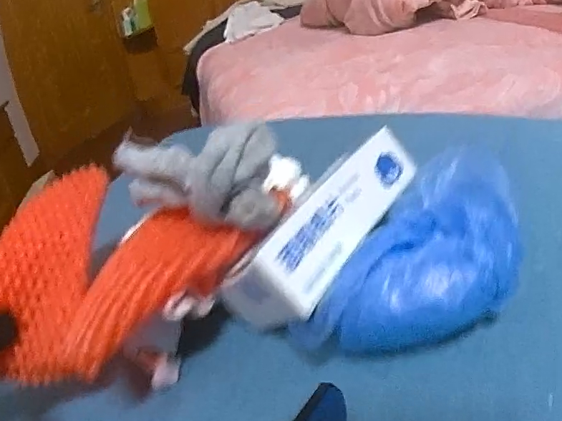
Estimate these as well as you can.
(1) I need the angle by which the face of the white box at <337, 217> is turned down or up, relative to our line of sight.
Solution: Up by 15°.
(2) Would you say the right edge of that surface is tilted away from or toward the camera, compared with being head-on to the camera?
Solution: Away from the camera.
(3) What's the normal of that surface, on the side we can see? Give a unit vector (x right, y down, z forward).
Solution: (0.51, -0.22, -0.83)
